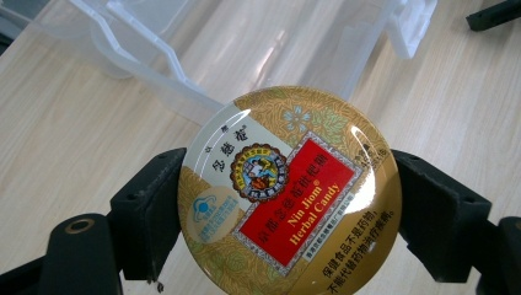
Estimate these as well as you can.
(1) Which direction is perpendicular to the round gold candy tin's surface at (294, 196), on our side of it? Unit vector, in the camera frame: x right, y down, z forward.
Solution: (-0.02, -0.06, -1.00)
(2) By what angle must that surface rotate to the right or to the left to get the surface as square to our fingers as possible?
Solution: turn it right by 1 degree
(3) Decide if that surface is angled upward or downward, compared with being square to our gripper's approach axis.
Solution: up
